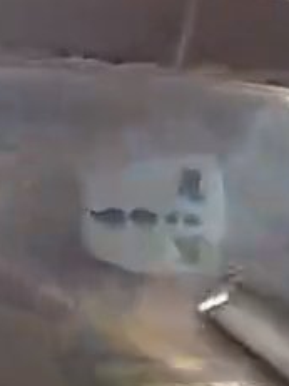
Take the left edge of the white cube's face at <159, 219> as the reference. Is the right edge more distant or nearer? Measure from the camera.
more distant

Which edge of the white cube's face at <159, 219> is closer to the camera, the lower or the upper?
the upper edge

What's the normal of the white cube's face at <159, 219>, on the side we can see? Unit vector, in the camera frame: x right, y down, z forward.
x=0.43, y=0.51, z=-0.75

